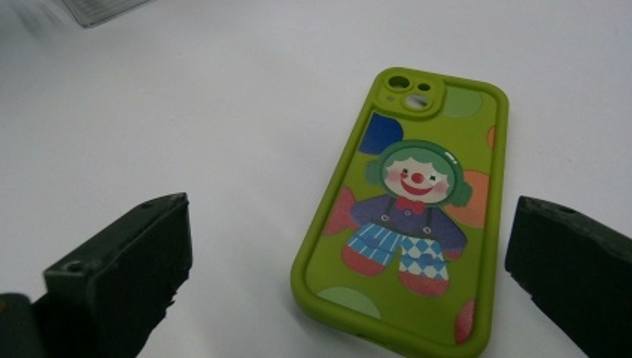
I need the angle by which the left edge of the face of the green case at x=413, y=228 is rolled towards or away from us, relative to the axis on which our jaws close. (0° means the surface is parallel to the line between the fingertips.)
5 degrees away
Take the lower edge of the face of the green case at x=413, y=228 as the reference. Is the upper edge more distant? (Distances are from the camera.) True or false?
True
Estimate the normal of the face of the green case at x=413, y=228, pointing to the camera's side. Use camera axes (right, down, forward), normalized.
(-0.07, -0.58, -0.81)
